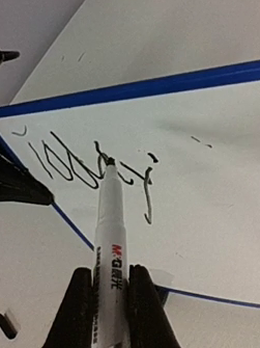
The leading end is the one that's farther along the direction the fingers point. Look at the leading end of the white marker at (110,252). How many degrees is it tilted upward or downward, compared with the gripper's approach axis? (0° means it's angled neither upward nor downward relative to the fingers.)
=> 1° down
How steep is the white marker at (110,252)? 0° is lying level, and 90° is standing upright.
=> 16°
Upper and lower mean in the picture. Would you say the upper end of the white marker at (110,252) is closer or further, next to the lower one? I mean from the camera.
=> further
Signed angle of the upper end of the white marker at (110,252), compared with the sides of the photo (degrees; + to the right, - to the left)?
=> 1
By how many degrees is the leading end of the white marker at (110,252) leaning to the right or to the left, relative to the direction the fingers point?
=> 0°
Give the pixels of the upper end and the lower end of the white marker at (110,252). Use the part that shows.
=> (111,158) and (109,347)
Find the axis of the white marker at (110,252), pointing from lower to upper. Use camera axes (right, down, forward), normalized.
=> [-0.04, -0.60, 0.80]
